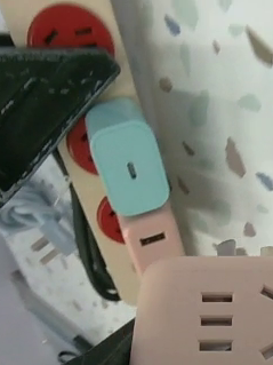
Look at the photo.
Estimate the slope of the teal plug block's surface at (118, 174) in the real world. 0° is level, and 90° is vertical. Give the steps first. Normal (right, down, forward): [0.09, 0.34, -0.94]
Up: [-0.78, 0.41, -0.47]
Result: 60°
